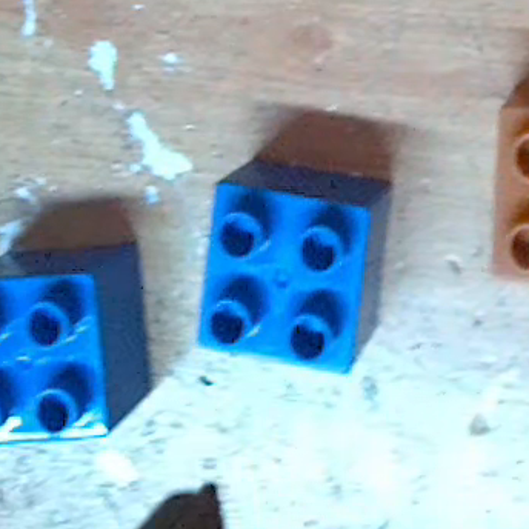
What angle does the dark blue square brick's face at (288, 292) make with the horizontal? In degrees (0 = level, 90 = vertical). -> 2°.
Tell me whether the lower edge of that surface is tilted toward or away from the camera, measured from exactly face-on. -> Away.
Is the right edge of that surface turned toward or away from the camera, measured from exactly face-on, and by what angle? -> 18° toward.
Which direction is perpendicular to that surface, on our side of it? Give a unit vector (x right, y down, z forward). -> x=-0.31, y=0.28, z=-0.91
